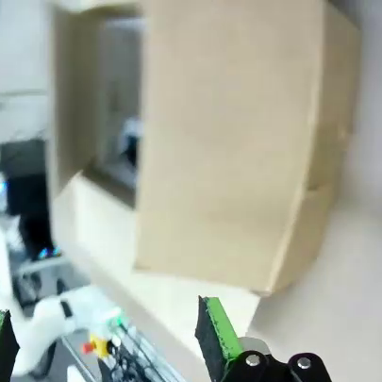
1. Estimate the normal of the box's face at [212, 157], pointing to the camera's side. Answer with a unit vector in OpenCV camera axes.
x=-0.14, y=0.22, z=-0.97
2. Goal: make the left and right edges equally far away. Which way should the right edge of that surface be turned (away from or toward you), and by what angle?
turn it away from me by 4 degrees
